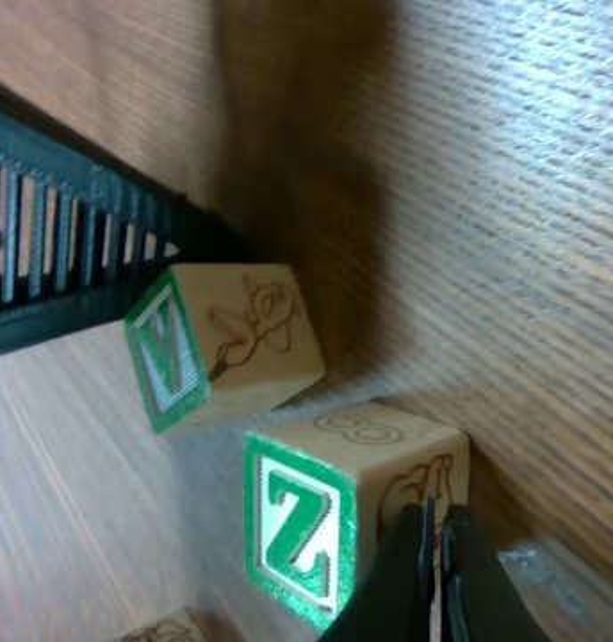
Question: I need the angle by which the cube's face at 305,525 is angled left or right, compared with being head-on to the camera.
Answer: 52 degrees left.

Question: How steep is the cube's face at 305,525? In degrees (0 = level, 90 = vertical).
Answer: 2 degrees.

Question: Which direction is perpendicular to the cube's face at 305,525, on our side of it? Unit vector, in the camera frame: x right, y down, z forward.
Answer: (-0.77, 0.05, -0.64)

